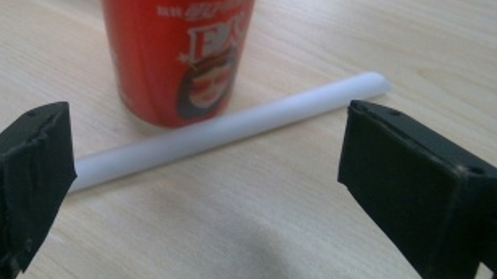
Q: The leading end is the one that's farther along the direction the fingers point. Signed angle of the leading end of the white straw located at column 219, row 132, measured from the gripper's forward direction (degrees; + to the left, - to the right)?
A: -74
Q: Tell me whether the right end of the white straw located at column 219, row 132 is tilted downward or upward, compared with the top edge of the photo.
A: Up
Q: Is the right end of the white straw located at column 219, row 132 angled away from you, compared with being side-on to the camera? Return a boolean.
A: True
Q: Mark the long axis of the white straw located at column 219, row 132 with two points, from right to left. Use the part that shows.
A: column 386, row 80 and column 65, row 179
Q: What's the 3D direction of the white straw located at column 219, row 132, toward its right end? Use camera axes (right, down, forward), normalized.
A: [0.88, -0.30, 0.36]
